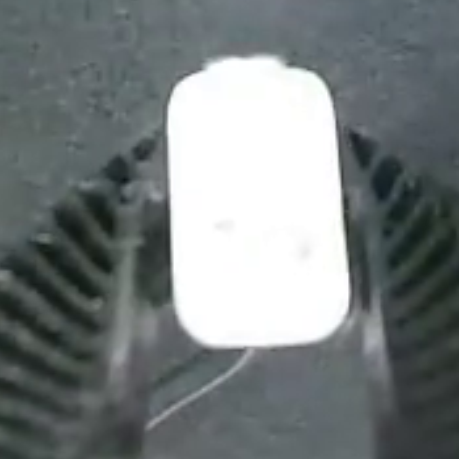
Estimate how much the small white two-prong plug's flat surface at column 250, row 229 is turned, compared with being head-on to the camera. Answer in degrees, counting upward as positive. -2
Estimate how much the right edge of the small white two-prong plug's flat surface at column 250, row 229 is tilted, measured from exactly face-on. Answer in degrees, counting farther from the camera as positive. -1
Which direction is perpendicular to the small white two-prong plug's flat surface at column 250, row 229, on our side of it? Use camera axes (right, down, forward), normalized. x=-0.04, y=0.04, z=-1.00
